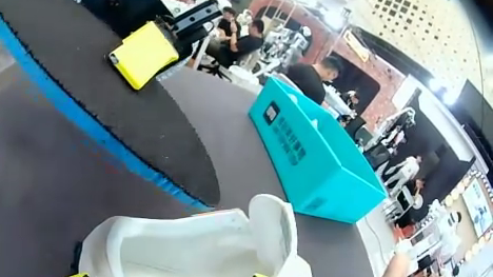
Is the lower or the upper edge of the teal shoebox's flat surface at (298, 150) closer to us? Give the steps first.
Normal (right, down, forward): x=-0.80, y=-0.28, z=-0.53
Result: The lower edge.

